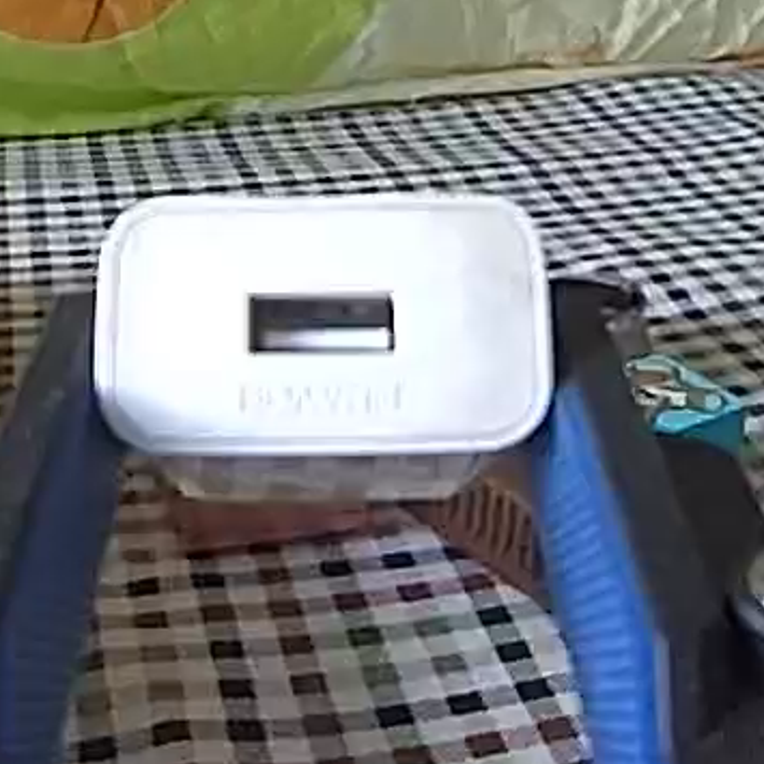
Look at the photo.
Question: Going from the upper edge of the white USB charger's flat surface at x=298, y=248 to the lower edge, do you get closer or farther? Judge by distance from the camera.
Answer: Closer

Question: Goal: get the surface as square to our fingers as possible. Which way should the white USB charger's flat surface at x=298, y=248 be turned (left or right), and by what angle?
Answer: Turn it left by 1°

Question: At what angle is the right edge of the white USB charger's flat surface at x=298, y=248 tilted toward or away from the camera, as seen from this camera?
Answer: Away from the camera by 1°

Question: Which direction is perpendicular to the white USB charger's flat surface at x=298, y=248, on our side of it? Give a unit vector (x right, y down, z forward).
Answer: (0.08, -0.16, -0.98)

